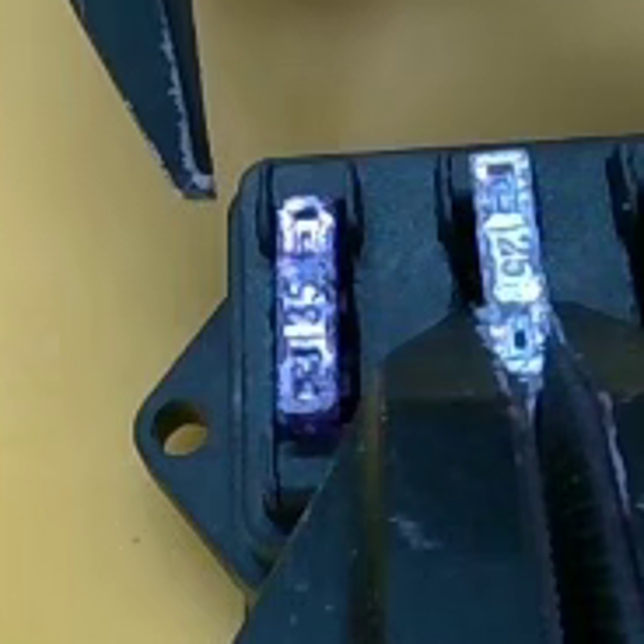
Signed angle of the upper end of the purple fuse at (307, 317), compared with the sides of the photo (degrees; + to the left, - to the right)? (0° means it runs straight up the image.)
2
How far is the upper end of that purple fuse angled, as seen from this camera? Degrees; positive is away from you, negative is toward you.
25
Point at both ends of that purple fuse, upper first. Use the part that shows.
(303, 197) and (311, 439)
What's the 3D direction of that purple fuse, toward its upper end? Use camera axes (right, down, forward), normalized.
(-0.03, -0.91, 0.42)
